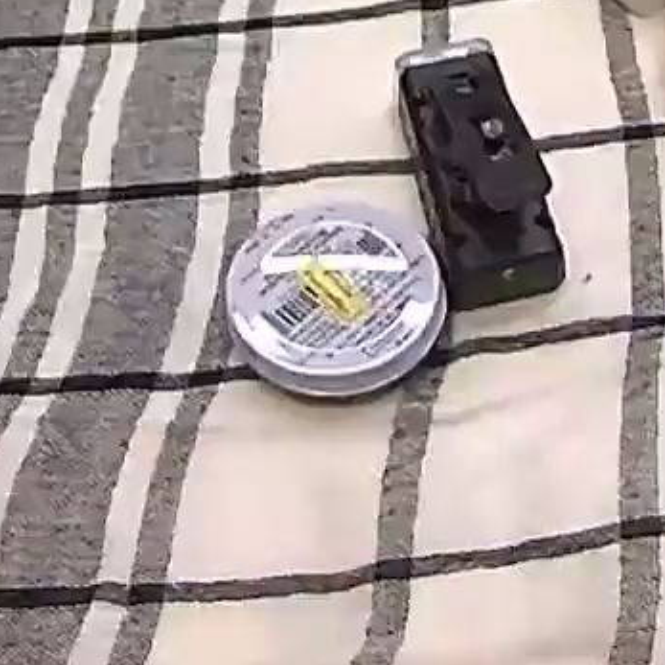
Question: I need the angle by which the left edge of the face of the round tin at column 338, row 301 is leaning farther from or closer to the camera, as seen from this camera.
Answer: 6 deg farther

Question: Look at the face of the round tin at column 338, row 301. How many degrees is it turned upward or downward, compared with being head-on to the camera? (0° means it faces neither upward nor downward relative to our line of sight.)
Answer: 27 deg up

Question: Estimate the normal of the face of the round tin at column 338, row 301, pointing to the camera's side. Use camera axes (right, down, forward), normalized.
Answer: (-0.09, -0.44, -0.90)

